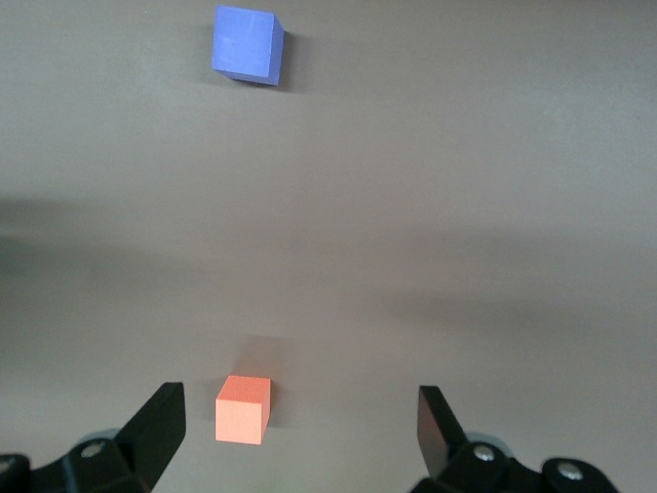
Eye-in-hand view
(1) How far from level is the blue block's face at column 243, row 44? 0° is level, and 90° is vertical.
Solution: 3°
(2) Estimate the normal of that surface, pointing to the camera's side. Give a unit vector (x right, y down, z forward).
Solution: x=-0.01, y=0.30, z=-0.96
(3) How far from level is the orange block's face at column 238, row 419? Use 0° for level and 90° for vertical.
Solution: 1°
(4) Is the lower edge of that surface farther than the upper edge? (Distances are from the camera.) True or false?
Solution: True
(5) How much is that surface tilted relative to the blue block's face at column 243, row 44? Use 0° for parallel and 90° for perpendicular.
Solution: 4°
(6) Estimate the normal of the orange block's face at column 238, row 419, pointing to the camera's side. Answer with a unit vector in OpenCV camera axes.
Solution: x=-0.05, y=0.23, z=-0.97
